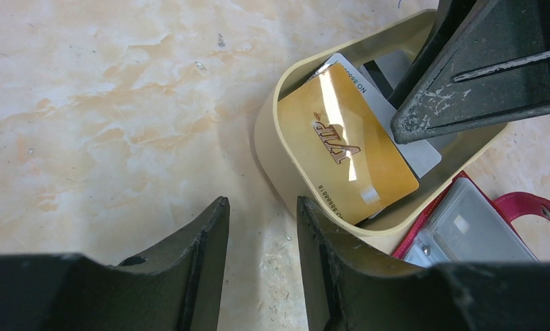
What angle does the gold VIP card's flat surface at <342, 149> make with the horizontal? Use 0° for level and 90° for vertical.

33°

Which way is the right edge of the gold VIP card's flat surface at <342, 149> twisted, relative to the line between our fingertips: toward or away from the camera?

Toward

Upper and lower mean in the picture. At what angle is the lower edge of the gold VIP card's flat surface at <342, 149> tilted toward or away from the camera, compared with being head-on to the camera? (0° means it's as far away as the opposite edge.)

3° toward

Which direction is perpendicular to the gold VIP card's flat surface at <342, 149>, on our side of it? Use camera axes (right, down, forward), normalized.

x=-0.12, y=0.00, z=-0.99

